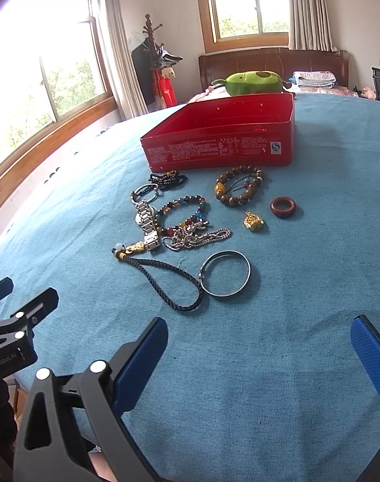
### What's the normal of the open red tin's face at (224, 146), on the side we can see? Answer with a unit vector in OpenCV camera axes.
(-0.33, 0.72, -0.61)

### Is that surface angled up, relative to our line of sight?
nope

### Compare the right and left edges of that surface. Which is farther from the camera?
left

